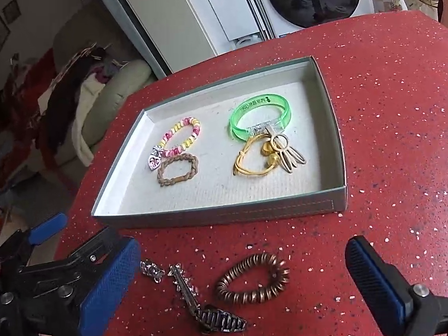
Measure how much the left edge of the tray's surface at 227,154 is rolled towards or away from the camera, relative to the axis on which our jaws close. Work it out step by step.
Normal (right, down, forward): (-0.42, -0.60, -0.68)
Line between the fingertips: (1.00, 0.00, -0.07)
Result: Away by 22°
